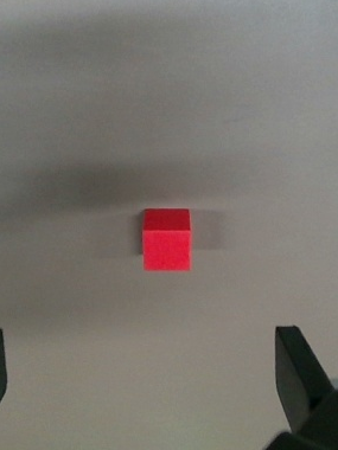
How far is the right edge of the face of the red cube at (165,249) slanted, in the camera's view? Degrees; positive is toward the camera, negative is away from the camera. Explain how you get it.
Normal (right, down, forward): x=-0.01, y=0.44, z=-0.90
Result: 1
